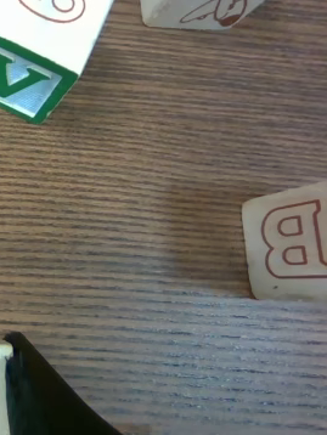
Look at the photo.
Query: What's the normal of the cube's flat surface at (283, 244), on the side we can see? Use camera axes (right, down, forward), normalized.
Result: (-0.84, -0.01, -0.55)
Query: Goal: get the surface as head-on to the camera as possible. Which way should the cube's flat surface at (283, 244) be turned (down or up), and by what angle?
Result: Turn it 1° up.
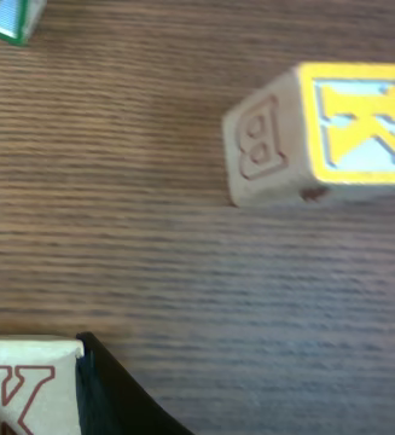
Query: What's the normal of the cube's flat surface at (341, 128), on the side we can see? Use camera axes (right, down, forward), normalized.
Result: (0.48, -0.15, -0.87)
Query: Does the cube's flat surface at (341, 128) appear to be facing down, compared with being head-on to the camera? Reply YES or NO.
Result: NO
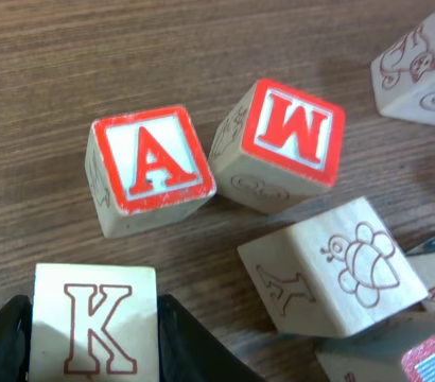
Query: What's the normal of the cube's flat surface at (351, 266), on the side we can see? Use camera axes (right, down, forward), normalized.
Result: (0.43, -0.31, -0.85)
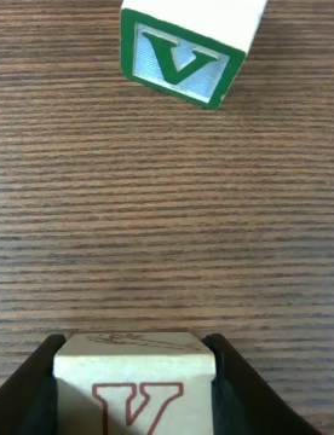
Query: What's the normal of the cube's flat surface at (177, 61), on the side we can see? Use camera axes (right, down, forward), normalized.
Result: (-0.34, 0.92, -0.19)
